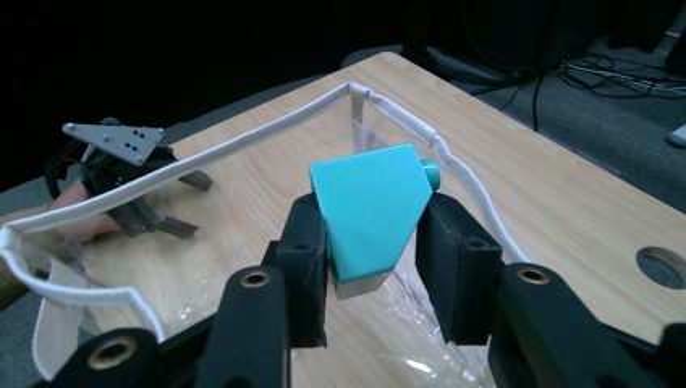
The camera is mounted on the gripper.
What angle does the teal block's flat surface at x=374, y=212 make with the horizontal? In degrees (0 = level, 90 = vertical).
20 degrees
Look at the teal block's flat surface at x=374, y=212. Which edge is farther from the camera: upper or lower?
upper
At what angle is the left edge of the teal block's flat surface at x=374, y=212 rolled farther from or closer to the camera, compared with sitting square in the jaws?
closer by 1 degree
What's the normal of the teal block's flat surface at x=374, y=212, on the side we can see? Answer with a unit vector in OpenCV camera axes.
x=0.03, y=-0.38, z=-0.92
